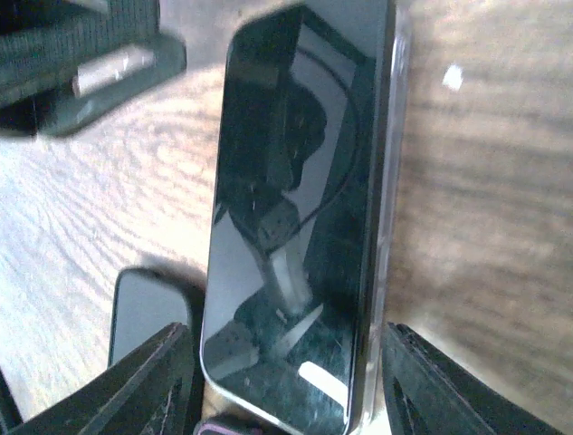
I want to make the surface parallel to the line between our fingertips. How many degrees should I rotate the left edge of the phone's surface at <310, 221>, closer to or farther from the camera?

Turn it 39 degrees closer to the camera

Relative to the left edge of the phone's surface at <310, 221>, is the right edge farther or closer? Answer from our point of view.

Closer

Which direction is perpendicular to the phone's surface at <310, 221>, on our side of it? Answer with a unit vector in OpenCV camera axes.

(-0.62, -0.04, -0.78)

